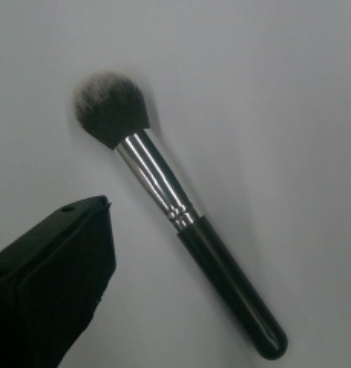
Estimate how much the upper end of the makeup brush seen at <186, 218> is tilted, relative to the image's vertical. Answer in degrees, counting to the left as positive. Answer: 34
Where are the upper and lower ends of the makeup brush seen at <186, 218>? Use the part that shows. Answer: <91, 78> and <280, 357>
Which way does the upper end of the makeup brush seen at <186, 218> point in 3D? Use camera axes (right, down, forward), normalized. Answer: [-0.55, -0.83, 0.10]
